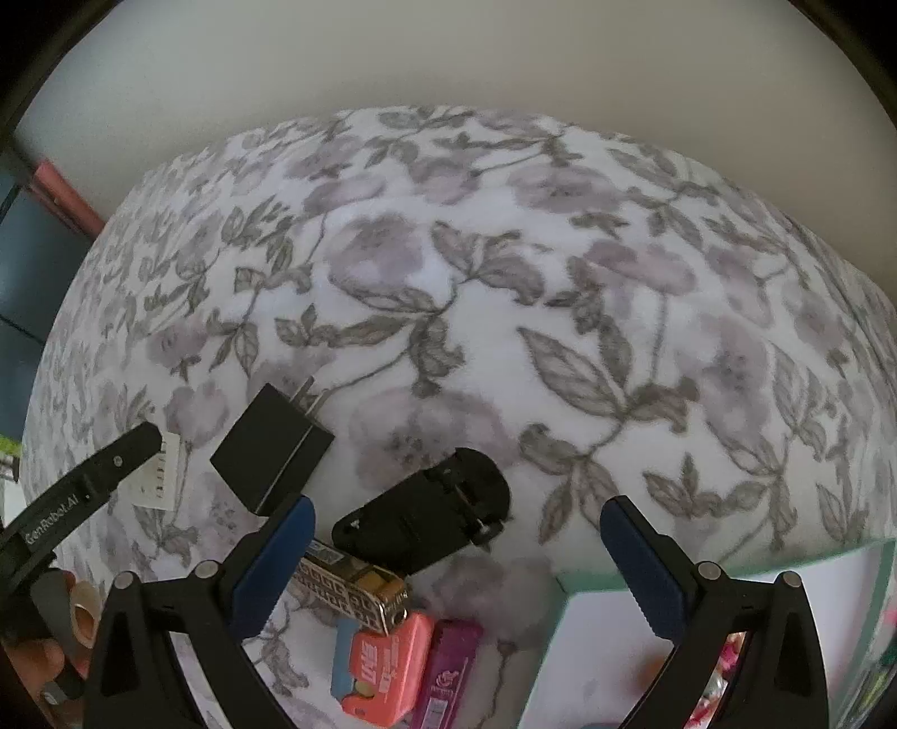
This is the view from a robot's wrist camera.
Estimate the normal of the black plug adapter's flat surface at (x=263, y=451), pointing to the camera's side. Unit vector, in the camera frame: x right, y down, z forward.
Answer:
x=-0.07, y=-0.43, z=-0.90
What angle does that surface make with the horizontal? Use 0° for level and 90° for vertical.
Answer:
6°
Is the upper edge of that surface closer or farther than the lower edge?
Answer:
farther
